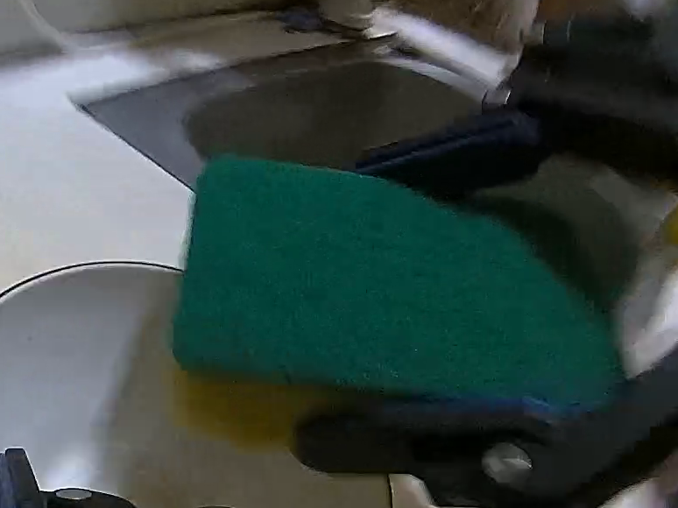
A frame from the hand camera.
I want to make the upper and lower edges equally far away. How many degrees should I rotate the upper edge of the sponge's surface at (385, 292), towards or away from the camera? turn it towards the camera by 38 deg
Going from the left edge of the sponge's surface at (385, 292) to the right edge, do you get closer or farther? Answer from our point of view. farther
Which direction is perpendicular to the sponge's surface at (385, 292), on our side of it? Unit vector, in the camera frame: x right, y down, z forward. [0.28, -0.63, -0.72]
